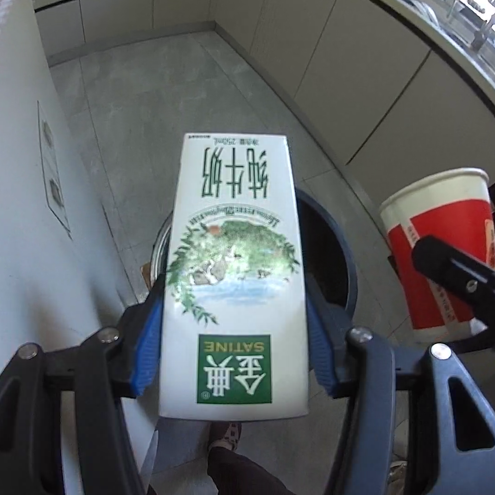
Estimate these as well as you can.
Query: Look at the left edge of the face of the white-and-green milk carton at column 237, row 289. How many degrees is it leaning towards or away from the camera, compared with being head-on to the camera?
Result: 3° towards.
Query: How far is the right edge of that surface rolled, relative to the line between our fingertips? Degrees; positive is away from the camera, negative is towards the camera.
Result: 1
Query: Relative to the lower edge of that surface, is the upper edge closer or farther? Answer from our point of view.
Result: Farther.
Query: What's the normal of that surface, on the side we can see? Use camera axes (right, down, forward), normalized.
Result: (0.08, -0.36, -0.93)
